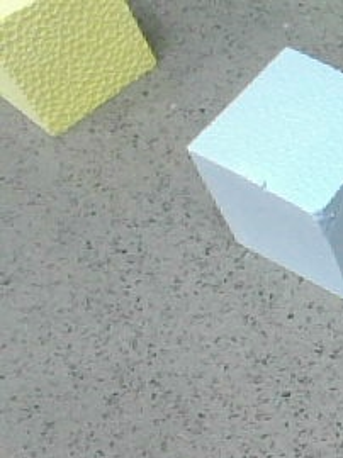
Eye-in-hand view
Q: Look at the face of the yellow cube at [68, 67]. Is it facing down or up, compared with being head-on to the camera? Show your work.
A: Normal (right, down, forward): x=0.59, y=0.50, z=-0.64
Result: down
